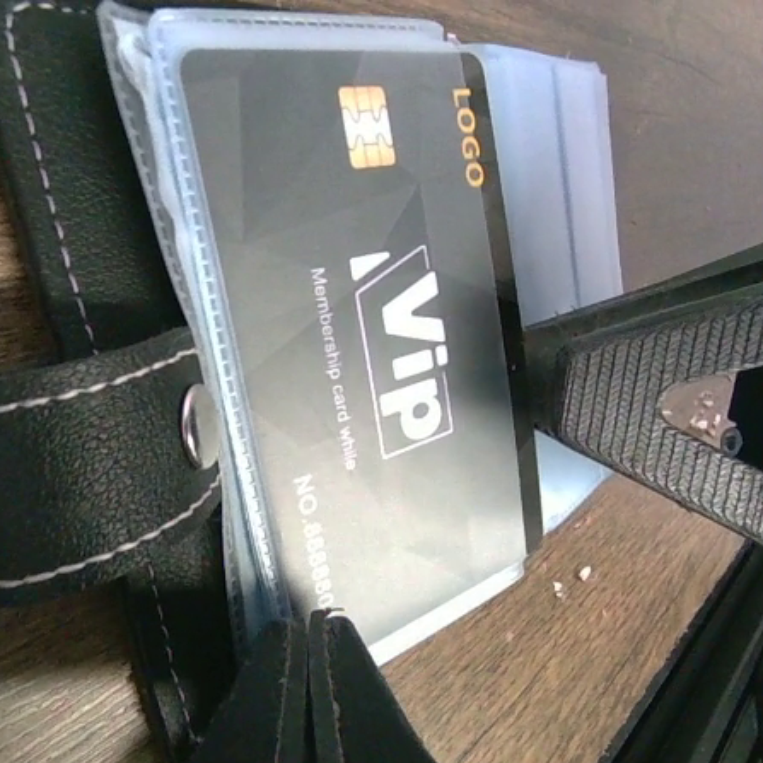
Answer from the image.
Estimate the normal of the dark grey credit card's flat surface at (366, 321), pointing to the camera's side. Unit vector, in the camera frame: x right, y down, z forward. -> [0.68, 0.04, -0.73]
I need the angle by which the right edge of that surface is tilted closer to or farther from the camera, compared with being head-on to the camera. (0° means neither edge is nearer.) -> Farther from the camera by 42 degrees
